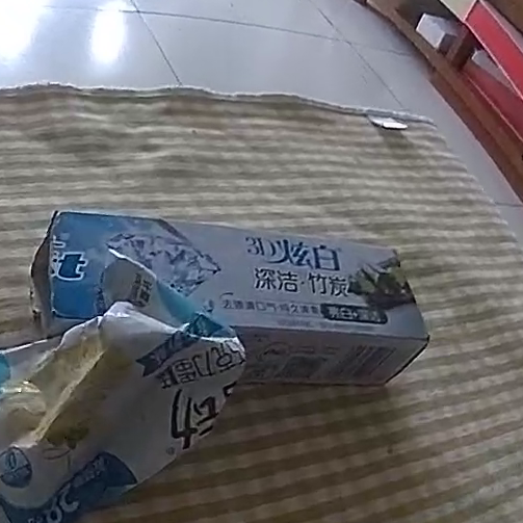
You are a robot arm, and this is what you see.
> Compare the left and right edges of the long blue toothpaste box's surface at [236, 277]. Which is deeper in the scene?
the right edge
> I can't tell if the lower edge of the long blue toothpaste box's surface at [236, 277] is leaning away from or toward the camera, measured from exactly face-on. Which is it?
toward the camera
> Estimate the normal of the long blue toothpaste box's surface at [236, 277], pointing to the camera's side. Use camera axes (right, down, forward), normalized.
(0.39, -0.63, -0.67)
